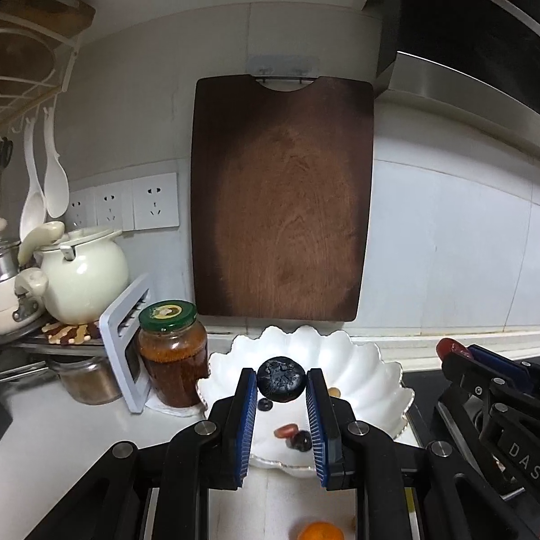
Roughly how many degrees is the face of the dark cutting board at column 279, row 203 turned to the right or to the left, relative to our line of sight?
2° left

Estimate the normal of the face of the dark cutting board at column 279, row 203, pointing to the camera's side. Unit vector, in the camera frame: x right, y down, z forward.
x=-0.06, y=0.28, z=-0.96

